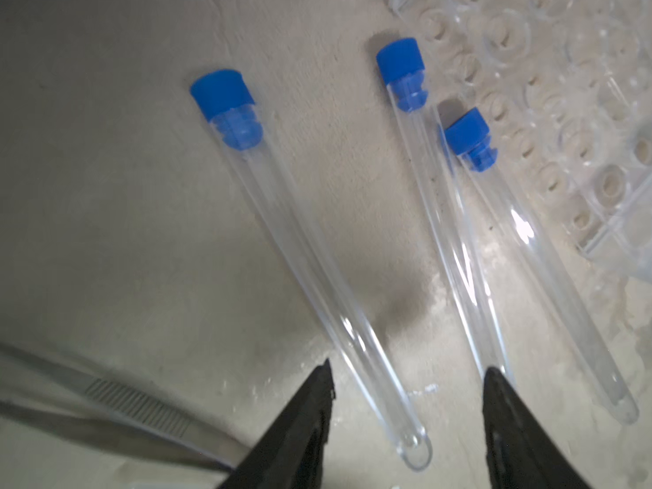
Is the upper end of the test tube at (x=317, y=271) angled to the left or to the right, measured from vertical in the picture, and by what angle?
29 degrees left
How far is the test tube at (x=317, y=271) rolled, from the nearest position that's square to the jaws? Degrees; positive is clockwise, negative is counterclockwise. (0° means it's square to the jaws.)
-26
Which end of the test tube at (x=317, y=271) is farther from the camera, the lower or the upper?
Lower
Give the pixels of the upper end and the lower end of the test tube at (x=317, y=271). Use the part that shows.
(x=208, y=73) and (x=426, y=467)
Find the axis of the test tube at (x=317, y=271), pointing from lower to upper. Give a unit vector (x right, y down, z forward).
[-0.48, -0.86, -0.17]
